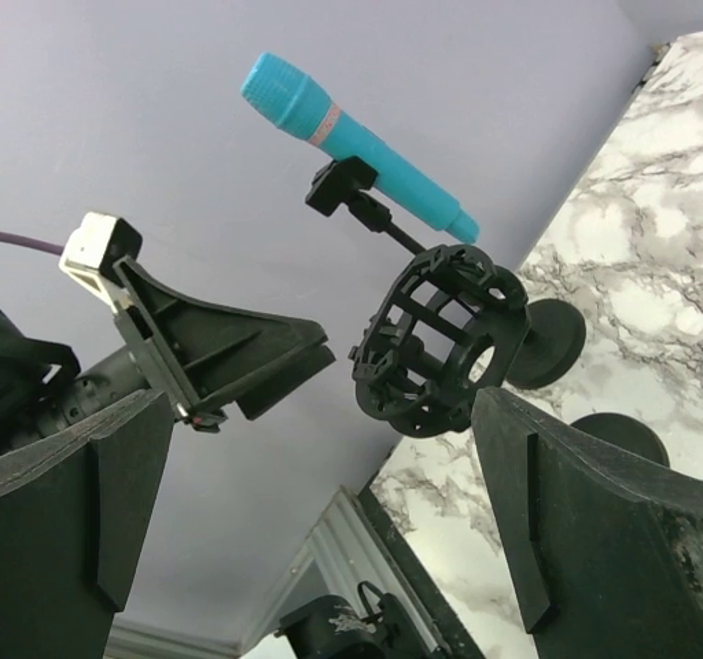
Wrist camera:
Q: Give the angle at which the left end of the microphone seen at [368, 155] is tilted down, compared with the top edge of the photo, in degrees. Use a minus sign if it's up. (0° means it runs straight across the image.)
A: -36
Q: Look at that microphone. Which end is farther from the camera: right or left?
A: The right end
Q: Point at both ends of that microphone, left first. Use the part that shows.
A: [251, 70] and [478, 236]
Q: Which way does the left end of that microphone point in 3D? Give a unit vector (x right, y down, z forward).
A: [-0.80, -0.45, -0.41]
